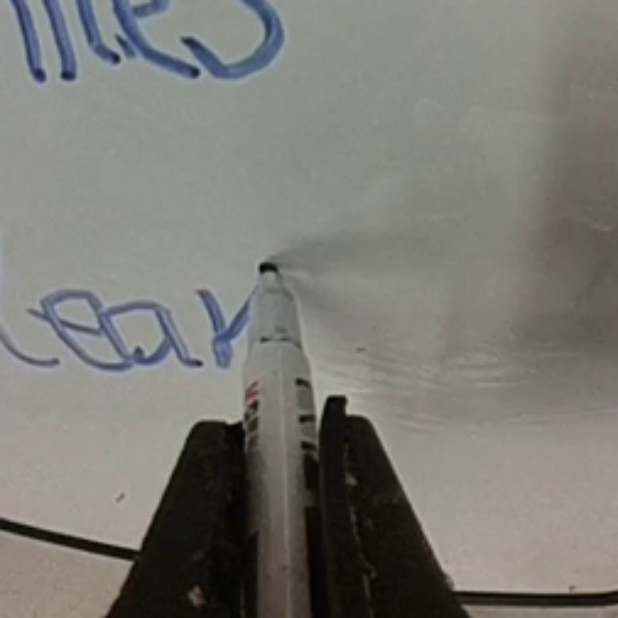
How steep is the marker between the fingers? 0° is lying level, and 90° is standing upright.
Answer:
44°.
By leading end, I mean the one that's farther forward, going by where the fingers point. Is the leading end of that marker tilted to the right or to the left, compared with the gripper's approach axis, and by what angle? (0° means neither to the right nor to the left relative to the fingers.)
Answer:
0°.
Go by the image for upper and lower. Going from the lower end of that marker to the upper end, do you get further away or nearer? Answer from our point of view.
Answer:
Further away.
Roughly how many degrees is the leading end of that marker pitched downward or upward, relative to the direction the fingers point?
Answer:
23° down.
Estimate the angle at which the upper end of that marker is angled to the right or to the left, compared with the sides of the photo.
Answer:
1° left.
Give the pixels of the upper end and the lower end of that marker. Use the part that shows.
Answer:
276,263 and 280,617
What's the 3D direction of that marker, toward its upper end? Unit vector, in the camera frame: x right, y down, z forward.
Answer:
(-0.04, -0.36, 0.93)
